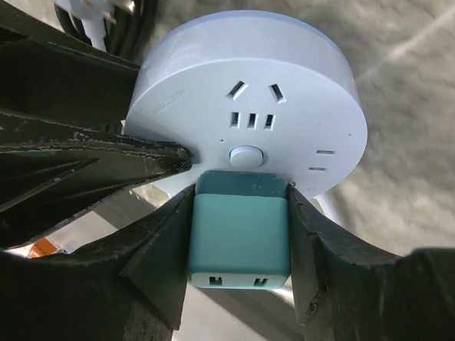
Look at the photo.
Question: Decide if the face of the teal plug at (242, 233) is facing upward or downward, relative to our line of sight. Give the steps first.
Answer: Normal (right, down, forward): [-0.02, -0.48, -0.87]
Result: Upward.

